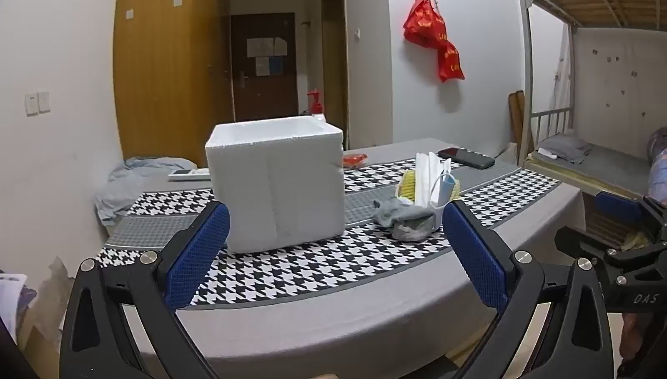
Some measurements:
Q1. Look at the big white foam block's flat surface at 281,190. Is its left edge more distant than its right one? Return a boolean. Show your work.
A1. Normal (right, down, forward): x=0.38, y=0.38, z=-0.85
Result: false

